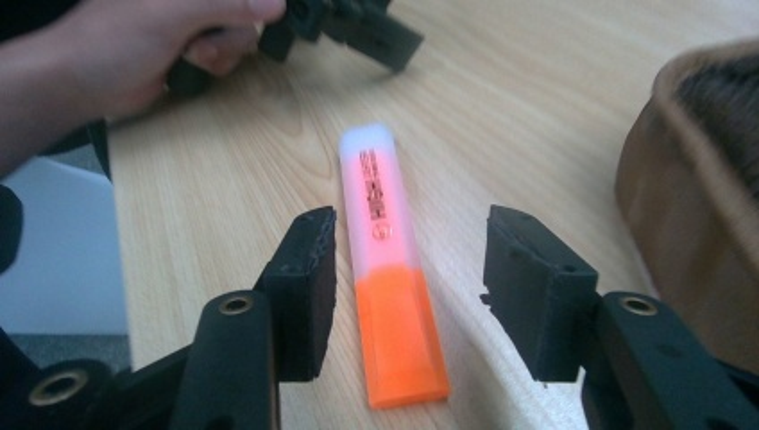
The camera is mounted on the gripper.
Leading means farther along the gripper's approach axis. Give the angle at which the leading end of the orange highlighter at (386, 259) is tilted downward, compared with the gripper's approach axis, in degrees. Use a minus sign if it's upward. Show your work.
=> Ends: upper (361, 126); lower (412, 403)
Axis, lower to upper (right, down, forward): [-0.15, -0.78, 0.60]
Fingers: [-0.01, -0.31, 0.95]
Result: -34
